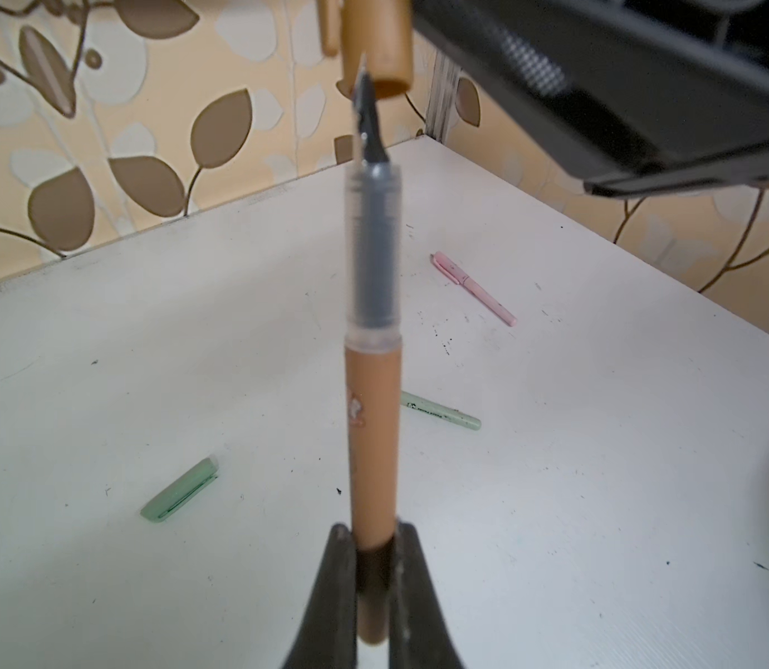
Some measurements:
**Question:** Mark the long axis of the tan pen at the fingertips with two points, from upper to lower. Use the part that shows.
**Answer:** (368,62) and (379,643)

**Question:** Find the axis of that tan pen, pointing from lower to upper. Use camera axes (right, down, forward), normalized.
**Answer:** [-0.01, -0.95, -0.30]

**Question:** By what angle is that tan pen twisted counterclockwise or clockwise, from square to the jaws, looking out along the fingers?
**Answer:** 1° counterclockwise

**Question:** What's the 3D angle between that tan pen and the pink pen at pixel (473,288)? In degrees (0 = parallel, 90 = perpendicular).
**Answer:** 63°

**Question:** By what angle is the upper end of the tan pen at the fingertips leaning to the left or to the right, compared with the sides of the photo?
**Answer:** 1° to the left

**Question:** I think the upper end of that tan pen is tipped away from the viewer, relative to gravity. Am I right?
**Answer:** yes

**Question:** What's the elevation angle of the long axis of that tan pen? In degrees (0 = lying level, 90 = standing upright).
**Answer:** 58°

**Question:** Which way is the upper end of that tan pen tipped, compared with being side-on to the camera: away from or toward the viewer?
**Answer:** toward the viewer

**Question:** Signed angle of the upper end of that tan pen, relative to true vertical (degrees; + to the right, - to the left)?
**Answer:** -8

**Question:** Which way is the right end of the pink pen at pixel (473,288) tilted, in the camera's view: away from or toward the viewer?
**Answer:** toward the viewer

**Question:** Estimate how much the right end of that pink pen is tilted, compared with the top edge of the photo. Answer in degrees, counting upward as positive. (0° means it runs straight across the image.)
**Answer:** -39

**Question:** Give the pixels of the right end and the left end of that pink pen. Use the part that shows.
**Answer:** (515,323) and (432,255)

